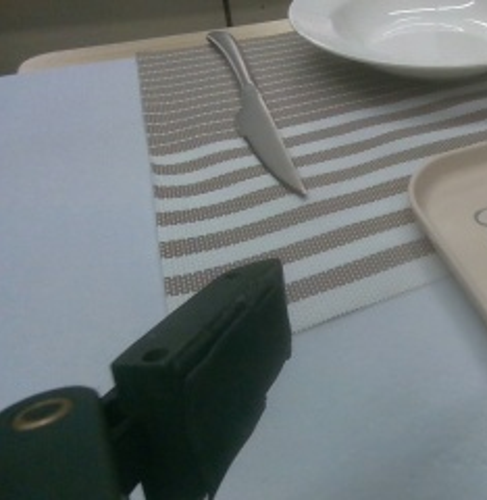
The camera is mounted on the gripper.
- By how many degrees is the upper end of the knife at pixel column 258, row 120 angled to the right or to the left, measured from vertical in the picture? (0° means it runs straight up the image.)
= 22 deg left
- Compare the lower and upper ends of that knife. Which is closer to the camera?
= lower
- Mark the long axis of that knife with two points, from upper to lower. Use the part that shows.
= column 222, row 29 and column 291, row 200
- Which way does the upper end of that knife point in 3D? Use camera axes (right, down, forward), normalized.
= (-0.16, -0.66, 0.73)
